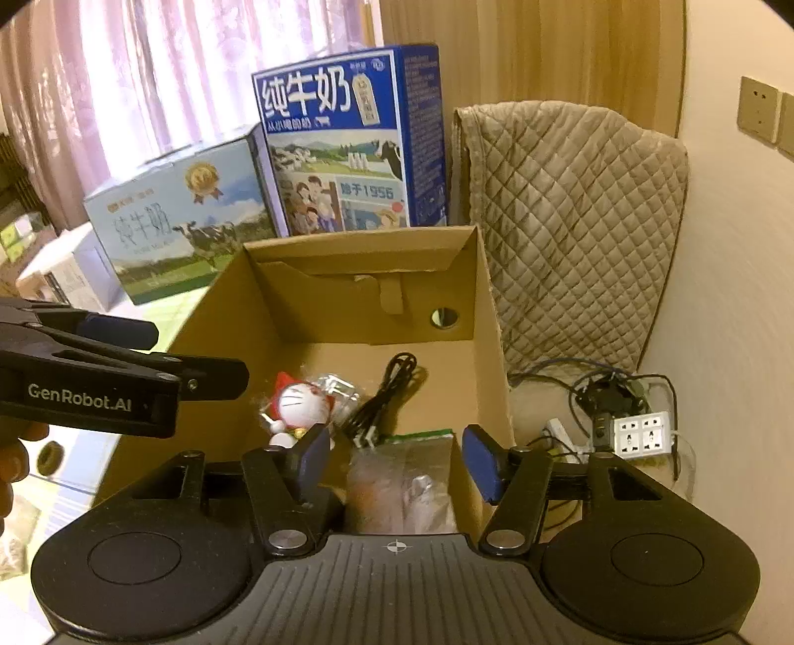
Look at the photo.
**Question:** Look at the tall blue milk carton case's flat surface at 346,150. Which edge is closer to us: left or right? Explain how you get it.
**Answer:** Normal (right, down, forward): (-0.50, 0.61, -0.62)
Result: Right

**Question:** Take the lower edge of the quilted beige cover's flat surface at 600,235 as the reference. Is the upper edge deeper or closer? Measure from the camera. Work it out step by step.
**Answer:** Normal (right, down, forward): (0.00, 0.57, -0.82)
Result: Closer

